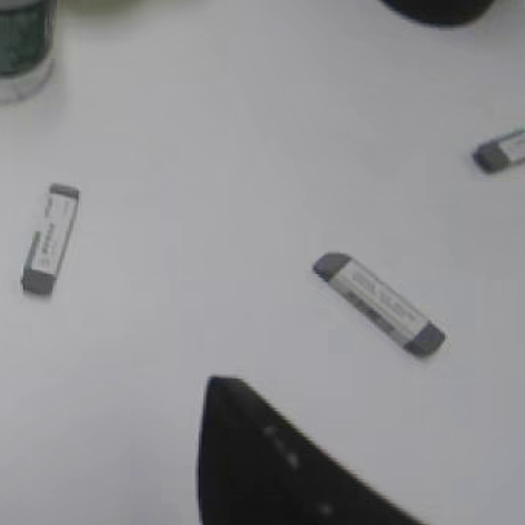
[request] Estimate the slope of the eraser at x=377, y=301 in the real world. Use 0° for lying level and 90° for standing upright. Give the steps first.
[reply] Ends: right x=436, y=350; left x=323, y=255
Axis, left to right (right, down, forward): x=0.72, y=0.67, z=-0.15
Up: x=0.28, y=-0.48, z=-0.83
Result: 0 deg
